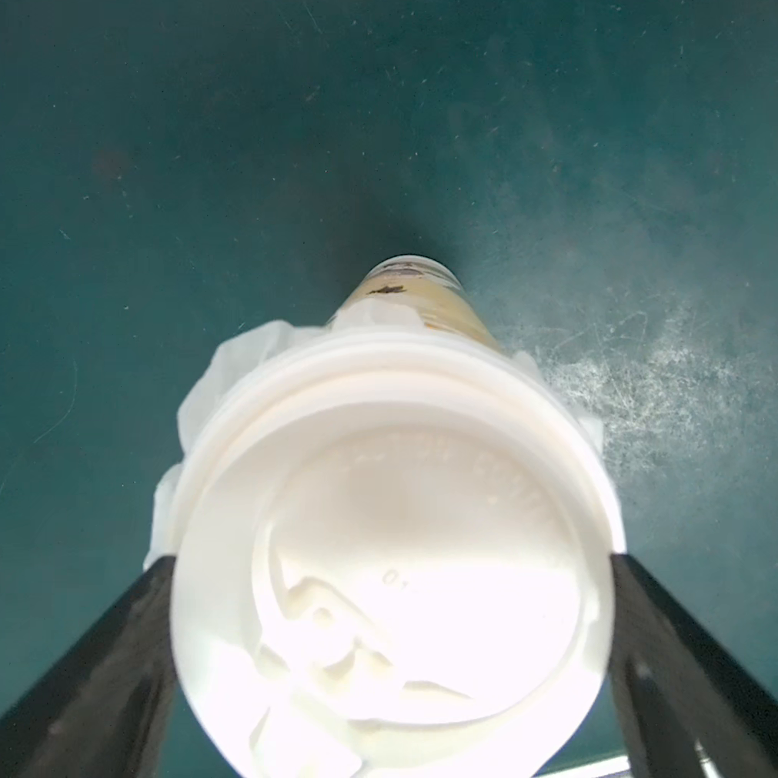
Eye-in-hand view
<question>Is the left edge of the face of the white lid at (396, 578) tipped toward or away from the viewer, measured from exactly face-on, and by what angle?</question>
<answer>Away from the viewer by 1°.</answer>
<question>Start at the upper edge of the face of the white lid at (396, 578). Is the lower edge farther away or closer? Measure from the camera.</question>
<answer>Farther away.</answer>
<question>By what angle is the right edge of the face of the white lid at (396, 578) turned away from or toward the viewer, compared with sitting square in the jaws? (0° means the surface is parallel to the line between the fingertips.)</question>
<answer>Toward the viewer by 2°.</answer>
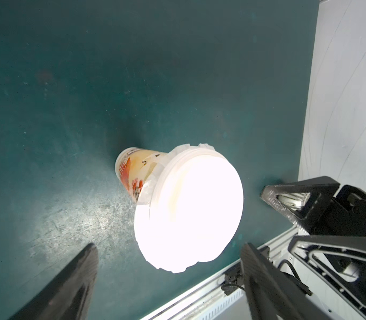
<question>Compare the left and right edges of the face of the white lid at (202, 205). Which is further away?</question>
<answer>The right edge.</answer>
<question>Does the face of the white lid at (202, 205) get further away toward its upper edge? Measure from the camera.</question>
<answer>Nope.</answer>
